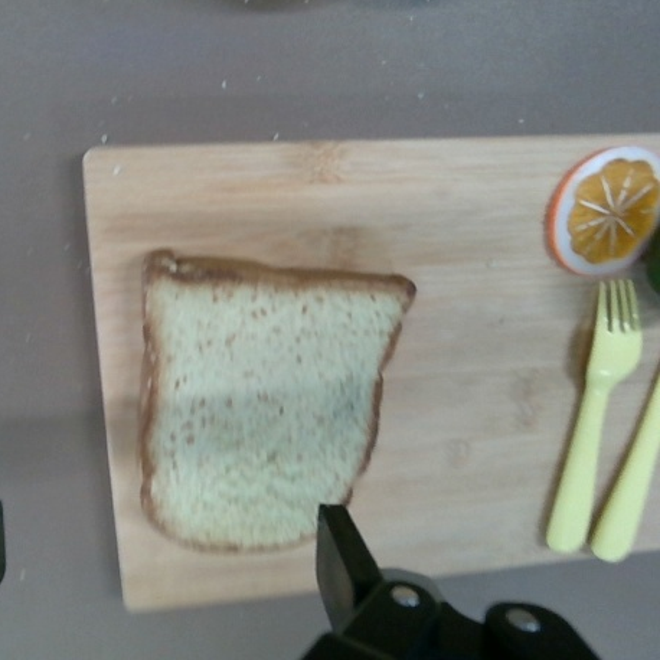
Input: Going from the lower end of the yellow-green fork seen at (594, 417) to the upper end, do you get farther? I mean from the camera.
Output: no
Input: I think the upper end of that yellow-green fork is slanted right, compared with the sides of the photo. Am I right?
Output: yes
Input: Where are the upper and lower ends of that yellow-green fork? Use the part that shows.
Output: (630, 281) and (559, 552)
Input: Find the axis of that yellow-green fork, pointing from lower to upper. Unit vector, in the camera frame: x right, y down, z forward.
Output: [0.04, -0.92, -0.40]
